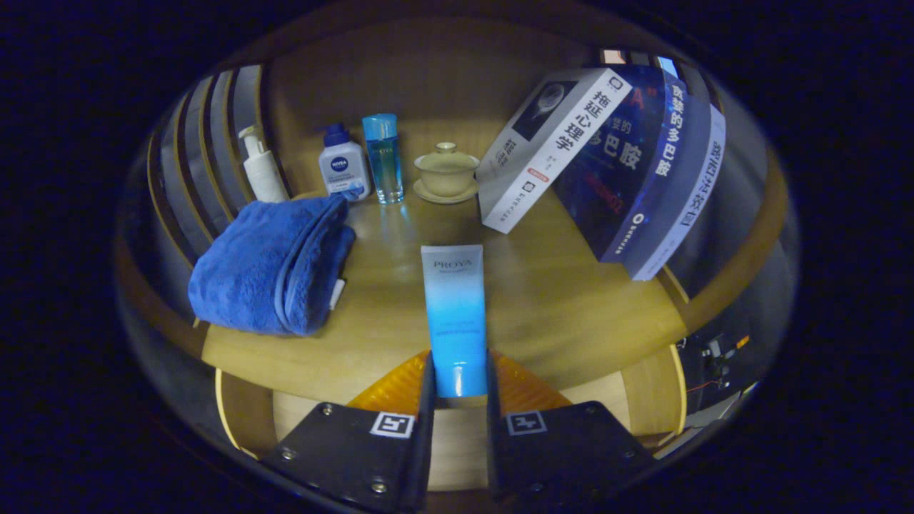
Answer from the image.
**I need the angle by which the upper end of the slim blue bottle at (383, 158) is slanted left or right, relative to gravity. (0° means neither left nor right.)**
0°

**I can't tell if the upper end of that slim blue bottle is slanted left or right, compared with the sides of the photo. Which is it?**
left

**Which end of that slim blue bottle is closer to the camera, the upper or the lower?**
the upper end

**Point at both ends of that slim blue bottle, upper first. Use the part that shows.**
(377, 114) and (392, 203)

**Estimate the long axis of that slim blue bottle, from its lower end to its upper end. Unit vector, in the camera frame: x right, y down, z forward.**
[0.04, -0.60, -0.80]

